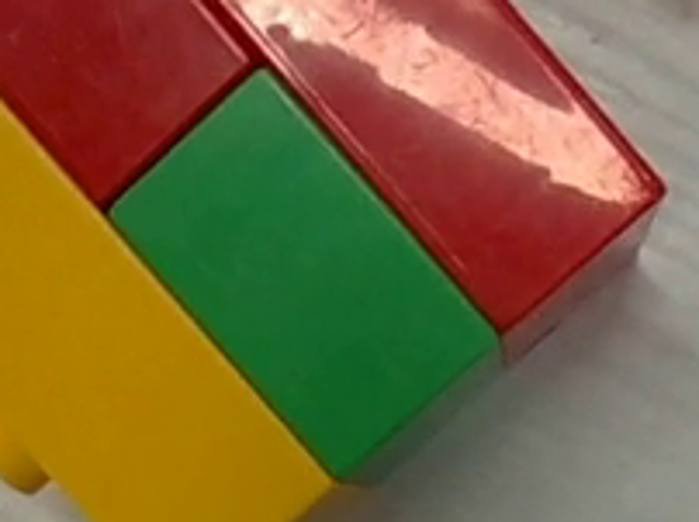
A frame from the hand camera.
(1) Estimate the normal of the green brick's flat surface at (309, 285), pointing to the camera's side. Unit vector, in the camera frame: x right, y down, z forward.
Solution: [-0.10, -0.16, -0.98]
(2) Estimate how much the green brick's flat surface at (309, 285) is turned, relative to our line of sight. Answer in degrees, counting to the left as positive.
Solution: 7
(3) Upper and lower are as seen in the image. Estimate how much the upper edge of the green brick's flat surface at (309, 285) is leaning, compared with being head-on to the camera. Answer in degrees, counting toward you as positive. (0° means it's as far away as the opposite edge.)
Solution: -8
